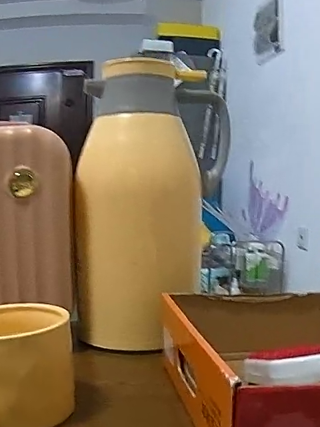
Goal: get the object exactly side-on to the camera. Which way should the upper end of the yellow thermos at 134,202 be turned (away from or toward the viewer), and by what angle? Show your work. Ends: upper 139,55; lower 132,352
Axis, lower to upper (right, down, forward): x=0.02, y=-1.00, z=0.07
Result: Turn it toward the viewer by 6 degrees.
